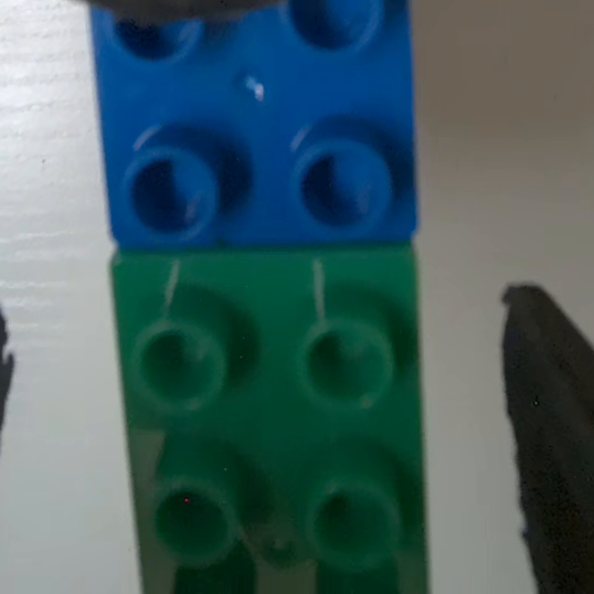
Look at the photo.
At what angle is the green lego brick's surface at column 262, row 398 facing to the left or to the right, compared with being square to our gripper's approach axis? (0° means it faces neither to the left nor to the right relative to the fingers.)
left by 6°
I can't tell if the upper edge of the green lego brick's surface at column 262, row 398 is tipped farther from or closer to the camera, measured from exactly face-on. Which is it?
closer
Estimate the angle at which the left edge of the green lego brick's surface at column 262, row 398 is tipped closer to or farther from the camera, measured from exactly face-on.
farther by 6°
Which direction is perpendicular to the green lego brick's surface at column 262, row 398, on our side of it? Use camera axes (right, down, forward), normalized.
x=-0.04, y=0.55, z=-0.84
